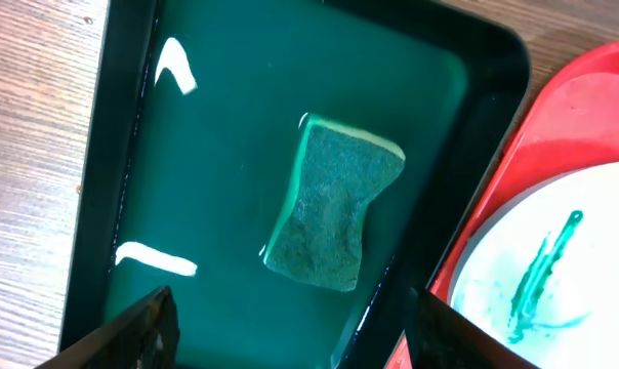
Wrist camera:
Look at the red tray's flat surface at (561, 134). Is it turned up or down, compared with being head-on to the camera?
down

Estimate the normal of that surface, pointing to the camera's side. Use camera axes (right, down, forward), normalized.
x=0.06, y=0.30, z=-0.95

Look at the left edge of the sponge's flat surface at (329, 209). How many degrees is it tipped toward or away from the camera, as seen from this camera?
toward by 6°

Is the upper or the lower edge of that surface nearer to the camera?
upper

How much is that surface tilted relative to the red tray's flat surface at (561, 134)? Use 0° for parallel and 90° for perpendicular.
1°

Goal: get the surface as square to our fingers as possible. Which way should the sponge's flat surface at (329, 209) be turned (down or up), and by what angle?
turn it down by 8°

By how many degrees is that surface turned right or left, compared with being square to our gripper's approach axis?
left by 1°

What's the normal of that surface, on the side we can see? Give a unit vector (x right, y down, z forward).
x=0.04, y=0.31, z=-0.95

